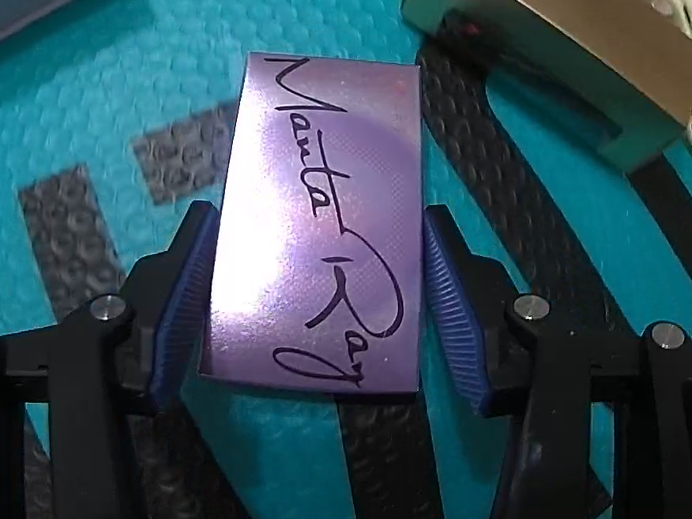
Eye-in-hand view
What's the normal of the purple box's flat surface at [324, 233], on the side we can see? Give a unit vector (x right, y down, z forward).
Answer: x=0.12, y=-0.21, z=-0.97
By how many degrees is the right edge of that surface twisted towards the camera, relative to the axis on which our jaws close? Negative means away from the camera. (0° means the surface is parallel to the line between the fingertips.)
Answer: -2
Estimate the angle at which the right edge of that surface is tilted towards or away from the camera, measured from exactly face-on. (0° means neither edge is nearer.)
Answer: Away by 5°.
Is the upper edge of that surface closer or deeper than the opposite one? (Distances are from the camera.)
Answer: Deeper.
